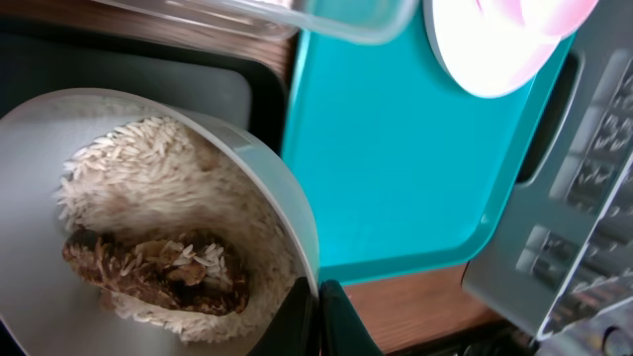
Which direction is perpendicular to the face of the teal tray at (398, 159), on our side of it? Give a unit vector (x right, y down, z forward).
x=0.45, y=0.37, z=-0.81
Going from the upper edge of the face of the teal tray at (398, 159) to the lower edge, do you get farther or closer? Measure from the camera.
Farther.
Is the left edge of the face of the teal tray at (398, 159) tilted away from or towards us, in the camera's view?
Towards us.
